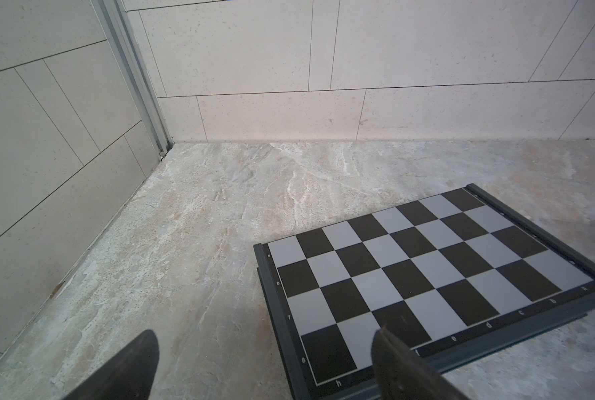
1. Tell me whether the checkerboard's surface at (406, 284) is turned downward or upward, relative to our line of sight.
upward
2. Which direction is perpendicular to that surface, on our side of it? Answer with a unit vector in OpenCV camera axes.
[-0.01, -0.76, -0.66]
